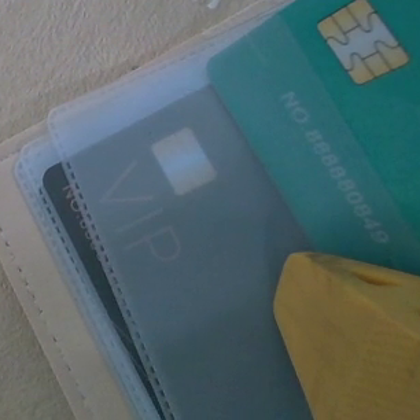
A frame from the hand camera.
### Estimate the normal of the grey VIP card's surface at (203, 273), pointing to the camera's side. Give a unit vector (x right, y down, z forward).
x=-0.04, y=0.14, z=-0.99

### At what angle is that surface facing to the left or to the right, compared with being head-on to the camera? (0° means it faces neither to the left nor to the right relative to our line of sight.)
left by 3 degrees

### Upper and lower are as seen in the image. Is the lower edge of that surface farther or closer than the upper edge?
farther

